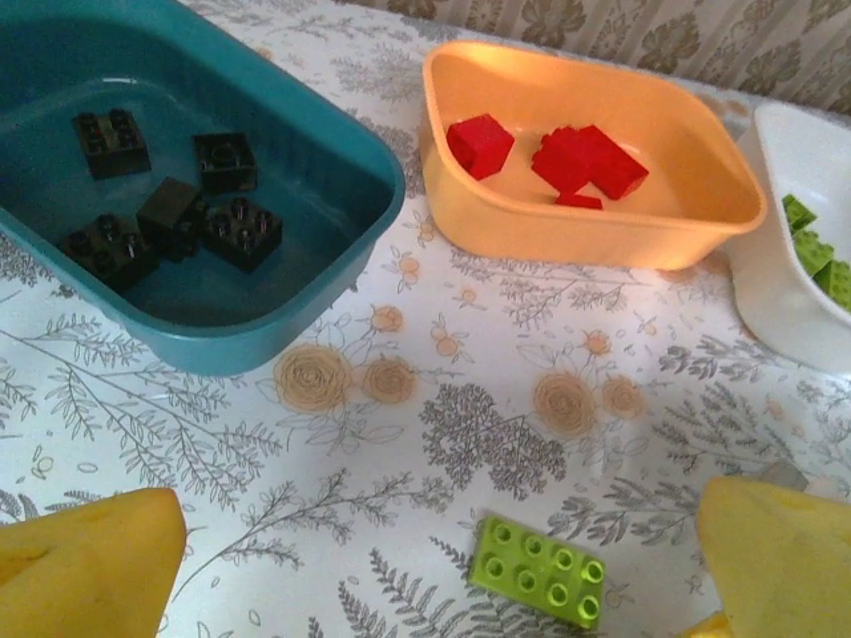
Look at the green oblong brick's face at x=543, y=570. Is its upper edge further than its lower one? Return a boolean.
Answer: true
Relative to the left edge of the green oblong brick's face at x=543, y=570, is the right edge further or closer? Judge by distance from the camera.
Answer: further
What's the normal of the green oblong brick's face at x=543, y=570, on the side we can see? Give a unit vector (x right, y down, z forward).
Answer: x=0.25, y=-0.52, z=-0.81
